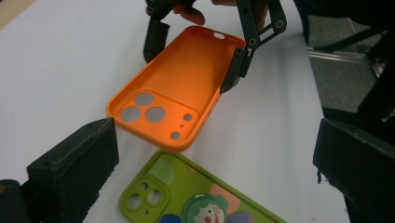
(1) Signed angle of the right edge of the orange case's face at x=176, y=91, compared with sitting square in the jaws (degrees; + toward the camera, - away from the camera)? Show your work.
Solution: Normal (right, down, forward): x=0.06, y=-0.59, z=-0.80
Line between the fingertips: x=1.00, y=0.00, z=0.00
Result: -3
